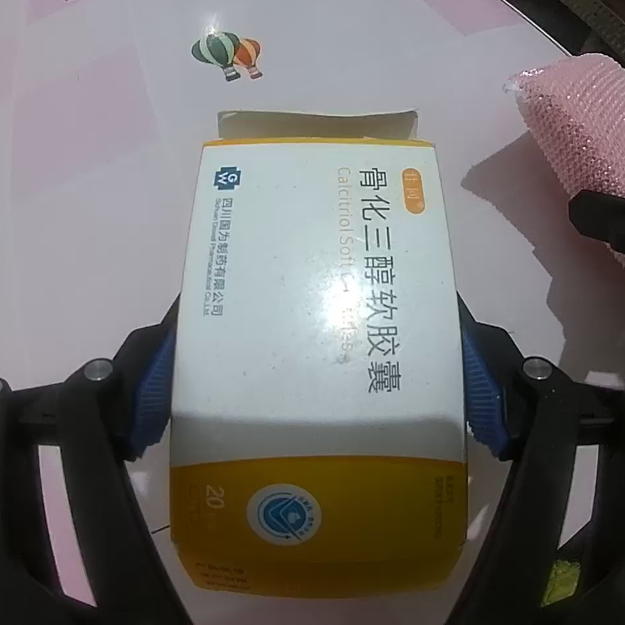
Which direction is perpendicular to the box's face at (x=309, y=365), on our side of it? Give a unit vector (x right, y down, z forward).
[-0.02, -0.27, -0.96]
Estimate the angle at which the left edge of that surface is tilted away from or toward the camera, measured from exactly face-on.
Away by 2 deg.
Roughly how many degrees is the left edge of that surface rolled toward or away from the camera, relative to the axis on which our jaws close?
Away by 1 deg.
